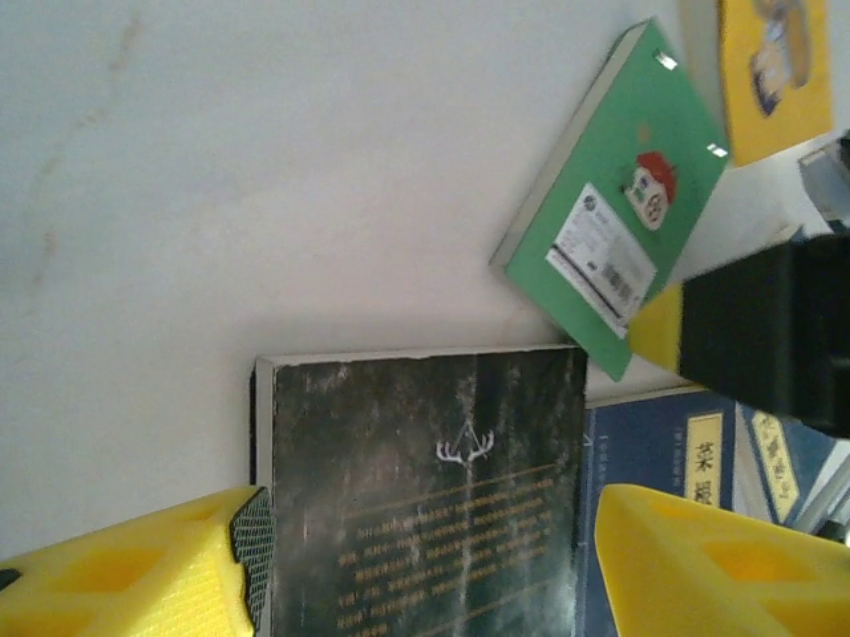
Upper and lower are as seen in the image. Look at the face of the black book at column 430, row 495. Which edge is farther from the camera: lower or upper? Lower
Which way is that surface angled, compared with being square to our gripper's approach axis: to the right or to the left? Right
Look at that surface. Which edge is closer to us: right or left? Left
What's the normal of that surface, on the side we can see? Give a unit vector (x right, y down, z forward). (0.56, 0.08, -0.82)
